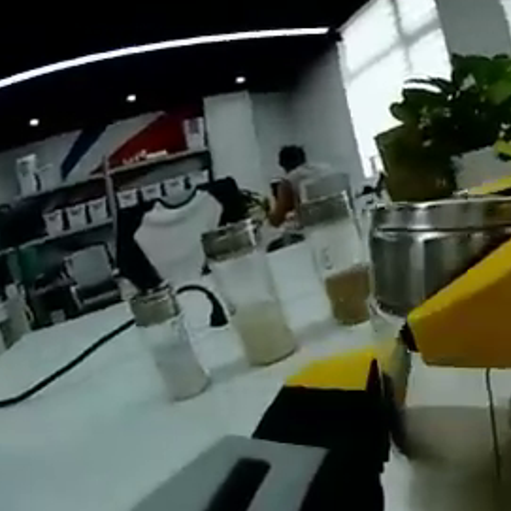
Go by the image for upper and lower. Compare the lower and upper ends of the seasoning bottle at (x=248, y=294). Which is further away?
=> The lower end
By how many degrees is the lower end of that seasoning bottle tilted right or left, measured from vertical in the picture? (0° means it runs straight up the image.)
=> Right by 19°
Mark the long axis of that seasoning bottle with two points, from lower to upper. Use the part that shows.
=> (x=274, y=362) and (x=228, y=225)
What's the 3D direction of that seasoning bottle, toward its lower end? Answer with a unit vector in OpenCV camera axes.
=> (0.27, 0.96, 0.09)
